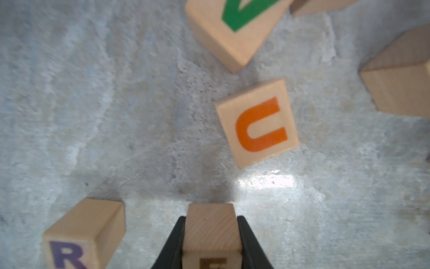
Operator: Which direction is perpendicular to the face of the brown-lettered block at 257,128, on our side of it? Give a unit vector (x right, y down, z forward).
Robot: [0.02, 0.27, -0.96]
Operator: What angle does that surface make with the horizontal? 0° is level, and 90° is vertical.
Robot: 0°
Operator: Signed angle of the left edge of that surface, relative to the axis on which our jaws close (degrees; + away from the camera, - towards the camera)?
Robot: 0
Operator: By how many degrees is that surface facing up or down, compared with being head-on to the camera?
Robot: 14° down
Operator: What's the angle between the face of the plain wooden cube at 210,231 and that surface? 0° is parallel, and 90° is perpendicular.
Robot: 86°
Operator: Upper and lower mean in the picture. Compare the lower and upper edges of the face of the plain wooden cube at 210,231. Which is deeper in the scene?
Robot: Upper
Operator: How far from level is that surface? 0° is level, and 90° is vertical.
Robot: 86°
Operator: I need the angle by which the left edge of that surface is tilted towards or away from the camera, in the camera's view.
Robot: 5° towards
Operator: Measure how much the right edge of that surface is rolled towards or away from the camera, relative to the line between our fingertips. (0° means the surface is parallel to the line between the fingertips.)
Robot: 5° away
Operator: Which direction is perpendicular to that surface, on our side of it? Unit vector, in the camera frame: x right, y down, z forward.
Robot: [0.08, -0.94, -0.34]
